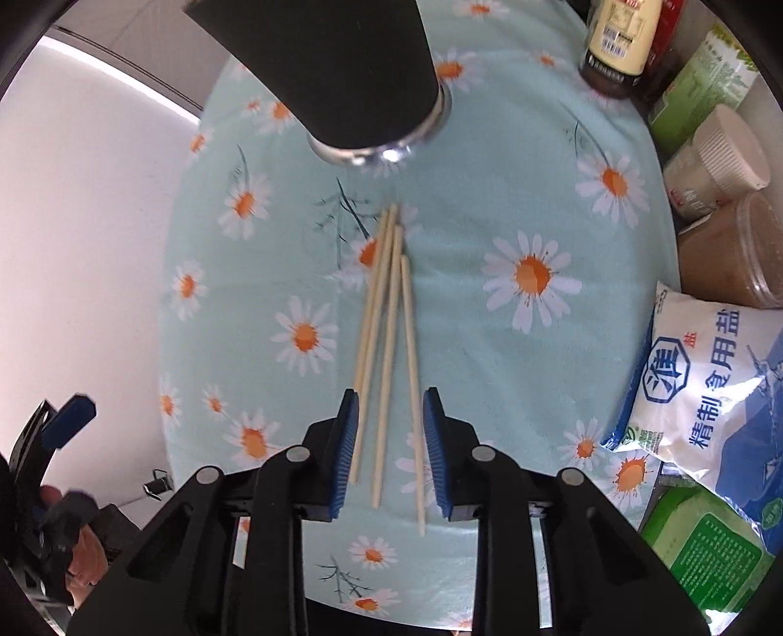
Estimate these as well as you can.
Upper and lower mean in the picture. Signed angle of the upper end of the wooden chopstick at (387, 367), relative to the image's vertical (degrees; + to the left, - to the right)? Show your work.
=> Ends: upper (399, 225); lower (375, 508)
Result: -5
